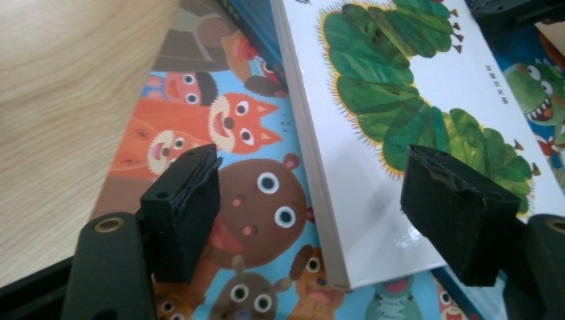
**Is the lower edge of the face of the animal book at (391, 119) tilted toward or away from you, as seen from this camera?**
toward me

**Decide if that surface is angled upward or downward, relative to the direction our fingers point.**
upward

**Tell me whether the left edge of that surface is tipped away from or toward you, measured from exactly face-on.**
toward me

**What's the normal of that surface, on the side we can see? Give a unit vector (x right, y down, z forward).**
(0.29, -0.34, -0.89)

